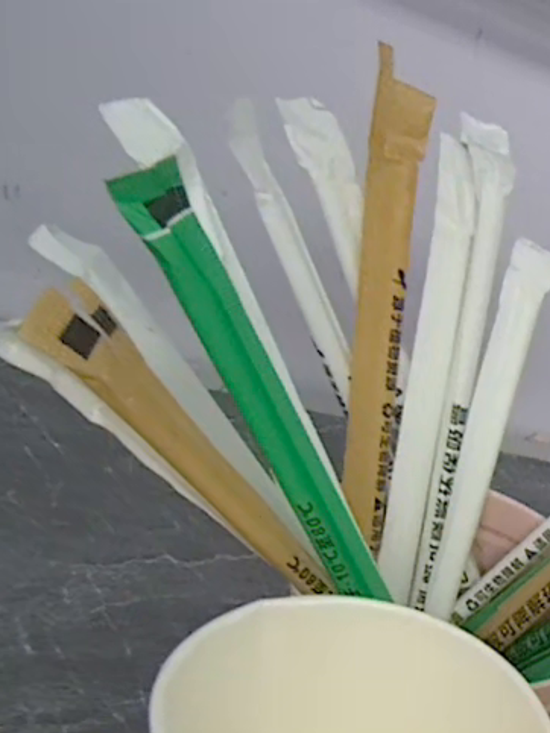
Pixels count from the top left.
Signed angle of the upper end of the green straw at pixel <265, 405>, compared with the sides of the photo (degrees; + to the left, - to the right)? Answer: 28
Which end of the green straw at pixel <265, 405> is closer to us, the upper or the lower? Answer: The upper end.
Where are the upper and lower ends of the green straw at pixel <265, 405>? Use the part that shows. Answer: <136, 163> and <371, 604>
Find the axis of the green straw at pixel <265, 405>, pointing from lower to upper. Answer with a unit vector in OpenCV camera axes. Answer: (-0.31, -0.81, -0.49)
